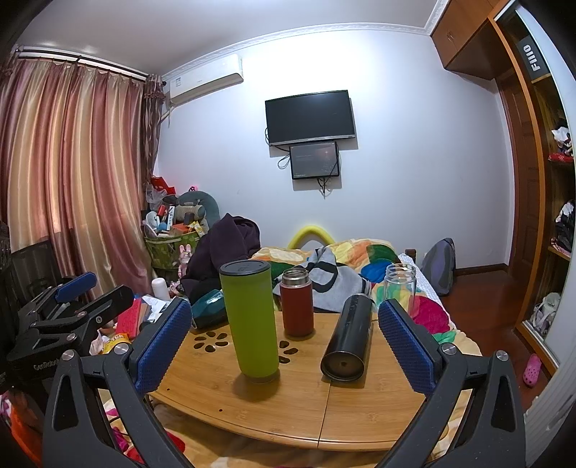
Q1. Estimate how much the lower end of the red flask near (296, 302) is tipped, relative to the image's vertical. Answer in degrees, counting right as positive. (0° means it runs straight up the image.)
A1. 4

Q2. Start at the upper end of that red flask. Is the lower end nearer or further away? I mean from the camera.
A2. further away

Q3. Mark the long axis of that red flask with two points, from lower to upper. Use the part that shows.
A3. (299, 338) and (293, 267)

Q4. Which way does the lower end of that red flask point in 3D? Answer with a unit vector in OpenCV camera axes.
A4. [0.09, 0.99, 0.11]

